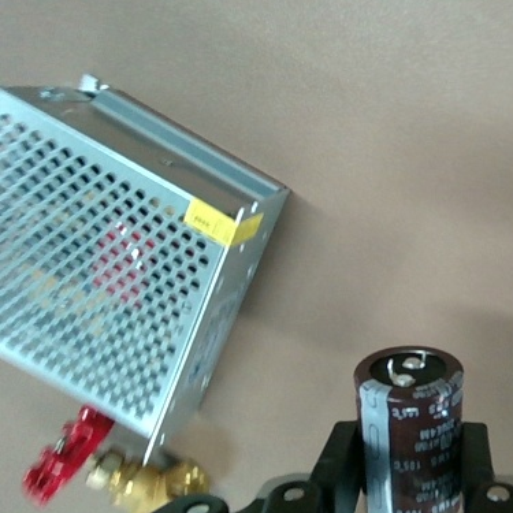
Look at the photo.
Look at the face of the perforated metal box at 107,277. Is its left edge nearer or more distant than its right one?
more distant

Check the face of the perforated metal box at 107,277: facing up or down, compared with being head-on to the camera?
down

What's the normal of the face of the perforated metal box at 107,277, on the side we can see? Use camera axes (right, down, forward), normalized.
[-0.51, 0.29, -0.81]

